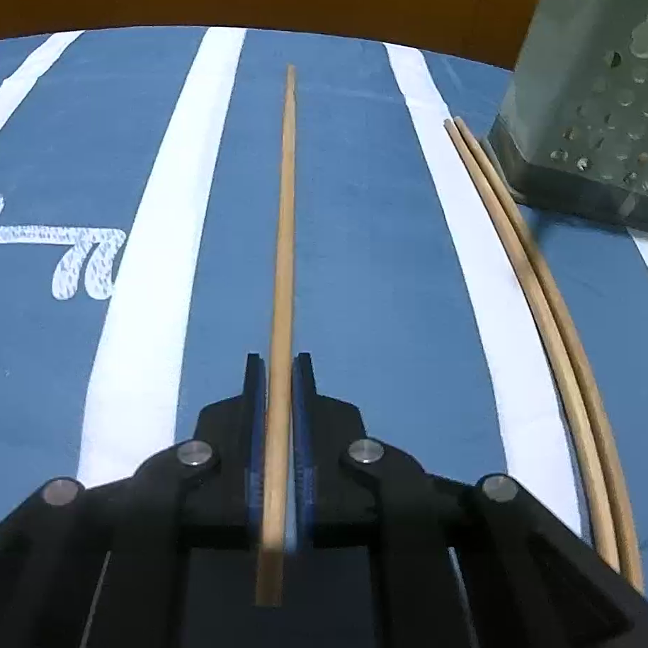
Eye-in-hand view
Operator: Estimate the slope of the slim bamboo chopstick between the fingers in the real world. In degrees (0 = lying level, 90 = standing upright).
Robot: 3°
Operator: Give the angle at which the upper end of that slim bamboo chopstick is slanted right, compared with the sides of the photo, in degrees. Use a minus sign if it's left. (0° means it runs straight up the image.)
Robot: 2
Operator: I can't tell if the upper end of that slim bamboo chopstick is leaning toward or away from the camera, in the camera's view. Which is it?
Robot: away
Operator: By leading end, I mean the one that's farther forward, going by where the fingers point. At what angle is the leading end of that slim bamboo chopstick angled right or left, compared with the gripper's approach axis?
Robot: 3° right
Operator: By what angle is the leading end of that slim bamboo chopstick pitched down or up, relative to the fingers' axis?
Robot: 33° up
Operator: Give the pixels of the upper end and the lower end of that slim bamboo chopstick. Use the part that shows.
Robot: (291, 66) and (271, 606)
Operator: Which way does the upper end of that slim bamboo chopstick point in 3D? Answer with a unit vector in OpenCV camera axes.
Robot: (-0.03, -0.83, 0.55)
